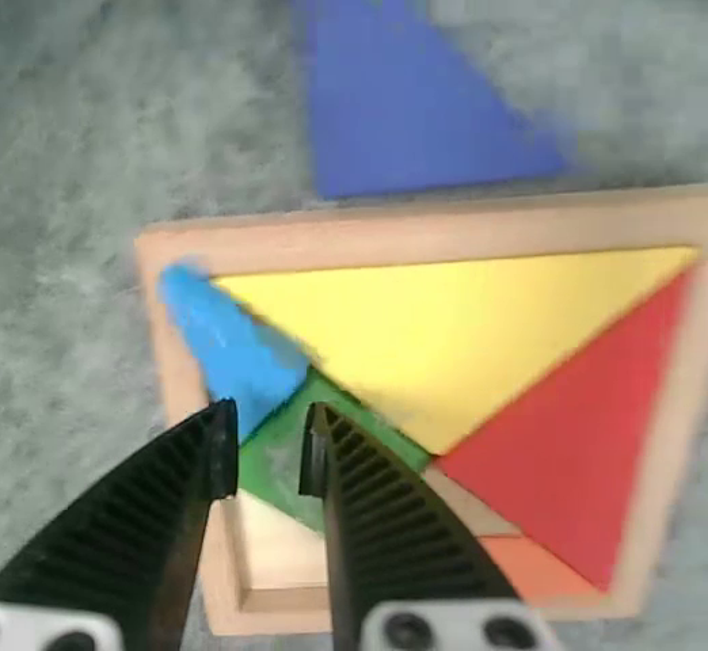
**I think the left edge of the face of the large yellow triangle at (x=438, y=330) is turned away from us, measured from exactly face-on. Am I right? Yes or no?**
No.

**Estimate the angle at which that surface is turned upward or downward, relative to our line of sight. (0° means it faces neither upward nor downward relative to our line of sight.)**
Downward by 28 degrees.

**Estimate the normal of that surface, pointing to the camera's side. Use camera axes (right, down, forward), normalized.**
[0.07, 0.45, -0.89]

